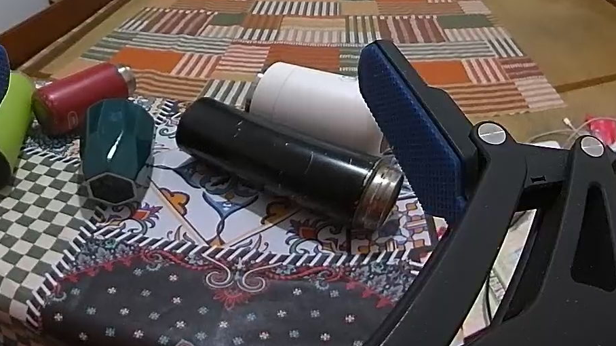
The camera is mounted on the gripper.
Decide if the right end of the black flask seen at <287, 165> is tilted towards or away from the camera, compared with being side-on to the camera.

Towards

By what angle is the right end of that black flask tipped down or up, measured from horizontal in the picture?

Down by 22°

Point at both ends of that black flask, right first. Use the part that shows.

<395, 203> and <181, 117>

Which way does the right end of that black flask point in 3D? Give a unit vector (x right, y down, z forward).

[0.86, 0.38, -0.33]

